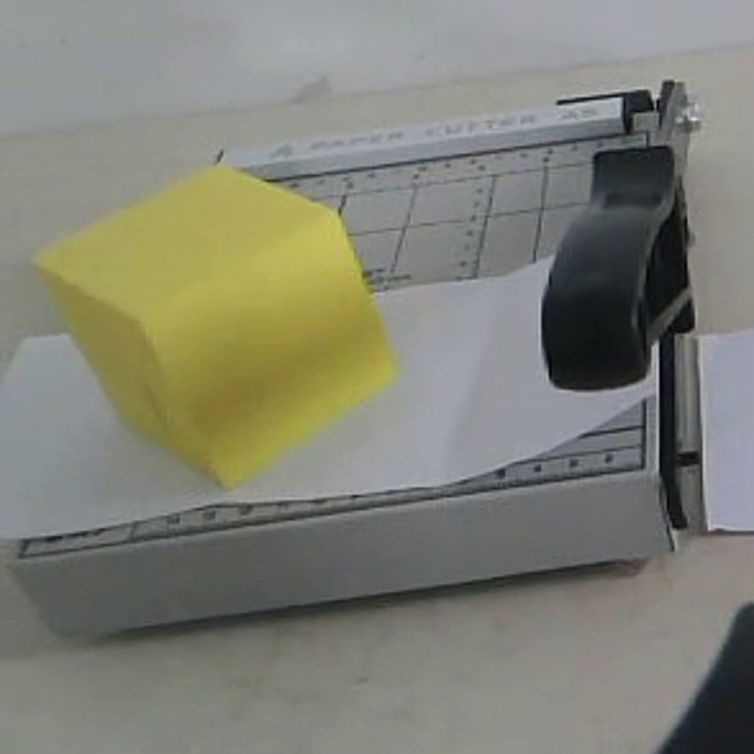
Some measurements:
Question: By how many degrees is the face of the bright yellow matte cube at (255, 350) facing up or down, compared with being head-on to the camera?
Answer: 22° down.

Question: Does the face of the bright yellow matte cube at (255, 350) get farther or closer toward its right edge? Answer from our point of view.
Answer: Farther.

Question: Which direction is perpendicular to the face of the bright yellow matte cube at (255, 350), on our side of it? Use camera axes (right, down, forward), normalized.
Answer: [0.57, 0.33, -0.75]

